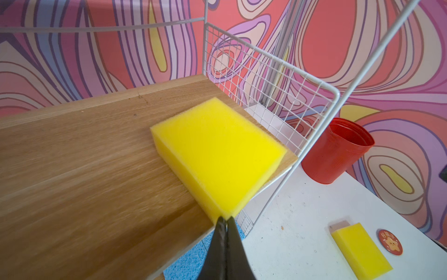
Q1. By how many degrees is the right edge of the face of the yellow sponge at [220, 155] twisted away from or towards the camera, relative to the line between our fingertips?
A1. 6° away from the camera.

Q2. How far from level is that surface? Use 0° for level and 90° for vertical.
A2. 1°.

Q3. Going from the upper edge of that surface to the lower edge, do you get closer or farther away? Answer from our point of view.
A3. Closer.

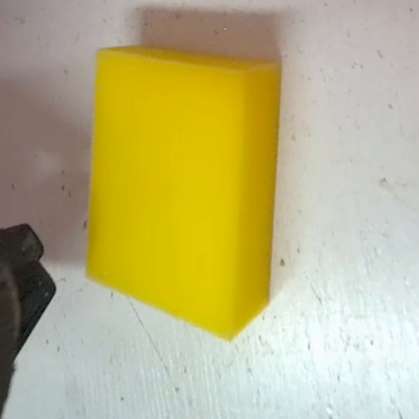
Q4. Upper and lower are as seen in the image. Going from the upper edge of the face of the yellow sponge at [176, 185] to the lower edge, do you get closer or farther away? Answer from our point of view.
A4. Farther away.

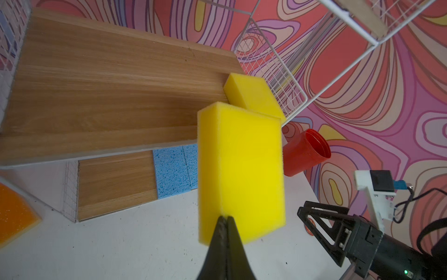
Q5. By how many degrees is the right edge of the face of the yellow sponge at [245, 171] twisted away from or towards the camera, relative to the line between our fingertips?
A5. 34° away from the camera.

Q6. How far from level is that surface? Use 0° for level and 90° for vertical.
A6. 25°.

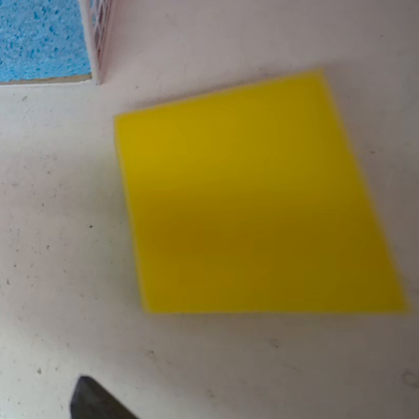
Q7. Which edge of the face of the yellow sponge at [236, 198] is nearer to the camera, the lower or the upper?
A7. The lower edge.

